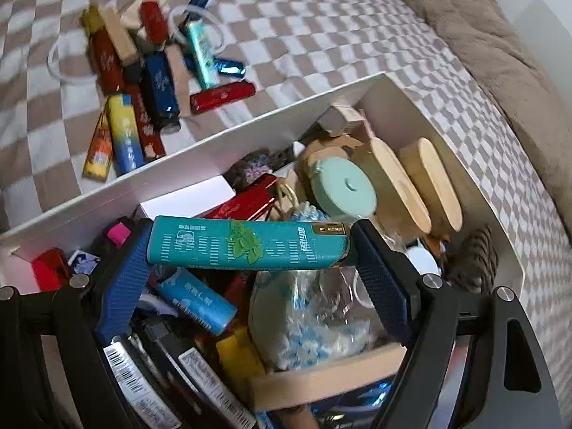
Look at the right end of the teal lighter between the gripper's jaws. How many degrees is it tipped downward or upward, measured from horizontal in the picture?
Downward by 1 degree
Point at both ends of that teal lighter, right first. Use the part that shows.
column 349, row 243 and column 148, row 240
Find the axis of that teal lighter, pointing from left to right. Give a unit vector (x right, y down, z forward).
x=0.98, y=0.01, z=0.19
